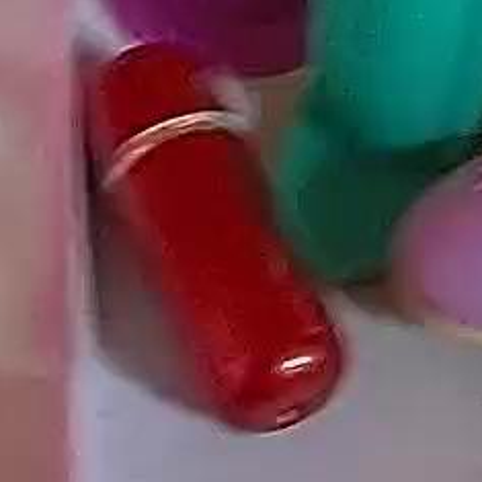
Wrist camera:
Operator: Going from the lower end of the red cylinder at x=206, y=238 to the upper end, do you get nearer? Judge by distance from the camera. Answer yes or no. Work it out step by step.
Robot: Ends: upper x=121, y=49; lower x=292, y=425
Axis, lower to upper (right, down, forward): [-0.38, -0.80, 0.46]
Result: no
